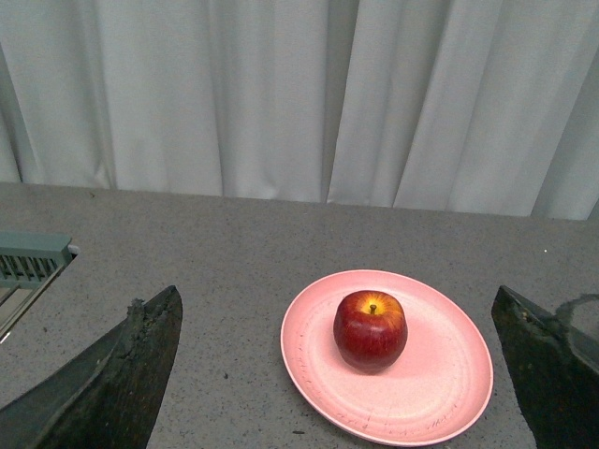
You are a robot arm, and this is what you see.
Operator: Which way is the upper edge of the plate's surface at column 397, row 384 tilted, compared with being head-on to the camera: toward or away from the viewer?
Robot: Away from the viewer.
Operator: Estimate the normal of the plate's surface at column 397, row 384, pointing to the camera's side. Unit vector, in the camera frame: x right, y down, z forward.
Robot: [0.06, -0.84, -0.54]
